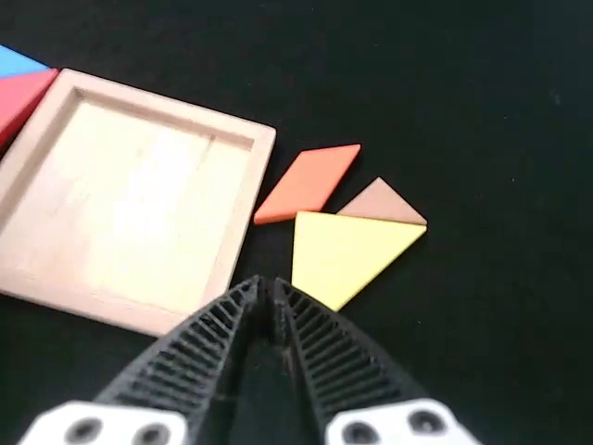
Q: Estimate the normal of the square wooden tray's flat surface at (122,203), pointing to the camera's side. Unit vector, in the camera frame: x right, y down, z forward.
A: x=0.12, y=-0.39, z=-0.91
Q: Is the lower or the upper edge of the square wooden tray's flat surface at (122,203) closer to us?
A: Lower
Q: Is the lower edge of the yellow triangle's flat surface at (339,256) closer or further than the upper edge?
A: Closer
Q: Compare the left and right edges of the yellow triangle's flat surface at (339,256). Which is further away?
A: Right
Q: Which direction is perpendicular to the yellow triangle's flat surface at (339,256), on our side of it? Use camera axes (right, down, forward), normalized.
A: x=0.10, y=-0.37, z=-0.92
